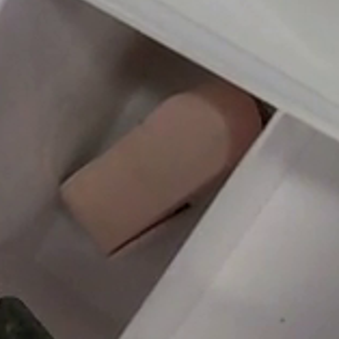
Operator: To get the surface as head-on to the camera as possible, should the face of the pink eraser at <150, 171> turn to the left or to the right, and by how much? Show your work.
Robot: Normal (right, down, forward): x=-0.43, y=0.29, z=-0.86
Result: turn it right by 28 degrees
